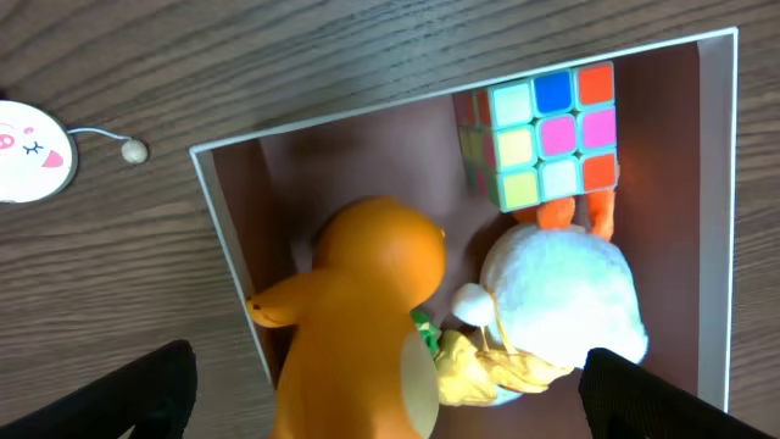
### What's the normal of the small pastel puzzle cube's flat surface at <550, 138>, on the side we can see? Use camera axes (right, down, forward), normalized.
[0.04, 0.27, -0.96]

